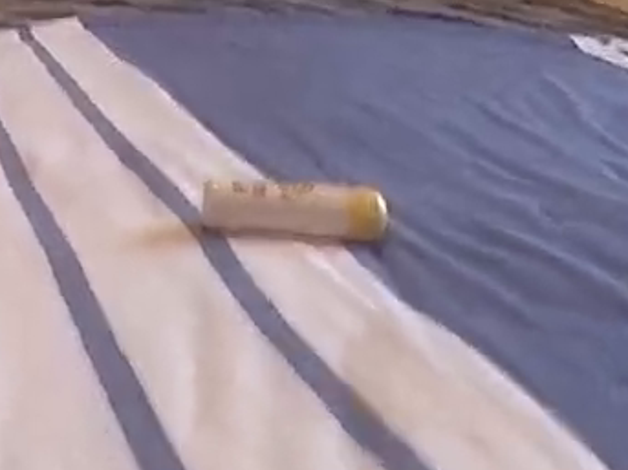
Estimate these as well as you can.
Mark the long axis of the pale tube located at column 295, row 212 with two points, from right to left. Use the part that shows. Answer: column 389, row 221 and column 200, row 205
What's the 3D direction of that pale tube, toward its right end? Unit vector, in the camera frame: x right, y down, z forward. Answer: [0.99, 0.10, 0.03]
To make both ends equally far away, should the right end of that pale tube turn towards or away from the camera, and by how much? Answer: Turn it towards the camera by 1°.
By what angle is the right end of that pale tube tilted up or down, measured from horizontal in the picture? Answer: Down by 5°.
